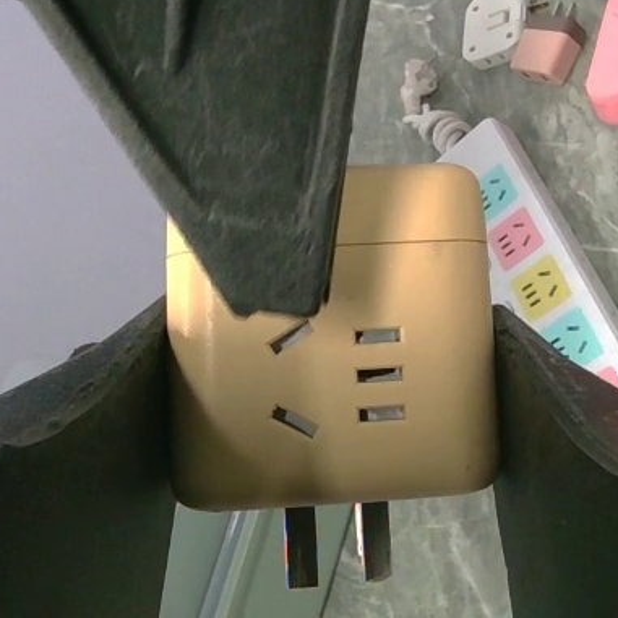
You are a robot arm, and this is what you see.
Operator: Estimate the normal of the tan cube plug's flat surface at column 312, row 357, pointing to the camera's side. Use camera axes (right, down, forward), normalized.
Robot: (0.00, 0.05, -1.00)
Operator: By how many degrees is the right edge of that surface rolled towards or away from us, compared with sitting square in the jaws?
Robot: 5 degrees away from us.
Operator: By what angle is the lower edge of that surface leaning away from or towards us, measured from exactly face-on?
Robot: 7 degrees away from us.
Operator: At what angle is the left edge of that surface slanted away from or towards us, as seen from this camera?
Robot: 0 degrees.
